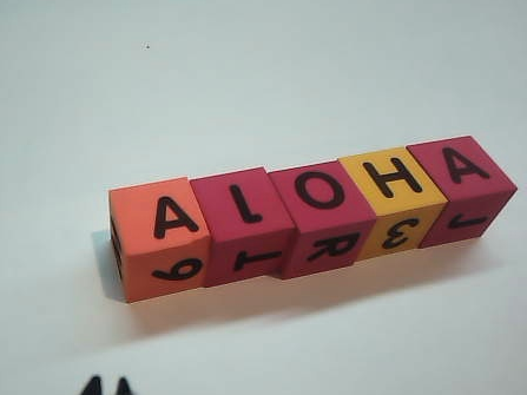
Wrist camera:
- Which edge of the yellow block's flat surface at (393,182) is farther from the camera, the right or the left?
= The right edge
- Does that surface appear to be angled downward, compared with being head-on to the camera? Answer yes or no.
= No
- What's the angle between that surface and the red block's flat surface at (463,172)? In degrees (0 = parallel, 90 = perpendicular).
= 1°
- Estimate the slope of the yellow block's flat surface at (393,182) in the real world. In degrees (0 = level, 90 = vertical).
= 1°
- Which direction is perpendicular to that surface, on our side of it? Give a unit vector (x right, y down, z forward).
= [0.19, -0.65, -0.74]
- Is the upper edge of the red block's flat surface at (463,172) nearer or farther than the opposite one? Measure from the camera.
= Farther
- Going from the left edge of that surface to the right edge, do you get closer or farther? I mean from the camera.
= Farther
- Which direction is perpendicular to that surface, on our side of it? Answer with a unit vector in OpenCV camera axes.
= [0.19, -0.66, -0.73]
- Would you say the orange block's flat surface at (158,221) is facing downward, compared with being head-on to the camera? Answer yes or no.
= No
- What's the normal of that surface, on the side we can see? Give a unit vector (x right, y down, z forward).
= [0.17, -0.65, -0.74]
